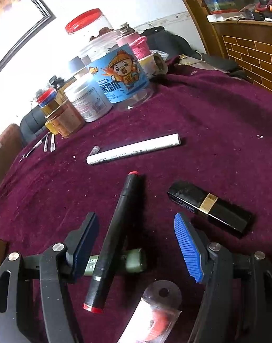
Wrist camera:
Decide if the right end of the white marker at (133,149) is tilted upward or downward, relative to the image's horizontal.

up

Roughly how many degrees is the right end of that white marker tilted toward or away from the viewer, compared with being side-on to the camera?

toward by 29°

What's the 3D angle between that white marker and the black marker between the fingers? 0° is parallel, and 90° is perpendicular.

88°

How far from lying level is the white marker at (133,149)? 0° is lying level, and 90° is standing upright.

0°

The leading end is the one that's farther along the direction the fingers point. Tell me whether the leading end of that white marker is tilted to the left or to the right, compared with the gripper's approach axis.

left

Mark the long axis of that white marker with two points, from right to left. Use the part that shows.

(180,138) and (86,162)

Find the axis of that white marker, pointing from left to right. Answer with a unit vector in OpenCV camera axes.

[0.88, -0.16, -0.46]

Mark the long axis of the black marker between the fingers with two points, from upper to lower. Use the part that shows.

(138,172) and (91,312)

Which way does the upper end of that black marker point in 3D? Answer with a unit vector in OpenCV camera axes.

[0.23, -0.65, 0.72]

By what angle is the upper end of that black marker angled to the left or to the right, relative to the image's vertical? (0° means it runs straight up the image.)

right by 19°

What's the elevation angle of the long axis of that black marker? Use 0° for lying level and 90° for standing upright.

11°

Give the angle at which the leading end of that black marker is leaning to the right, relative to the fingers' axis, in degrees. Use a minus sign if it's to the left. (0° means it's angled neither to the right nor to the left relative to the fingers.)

15

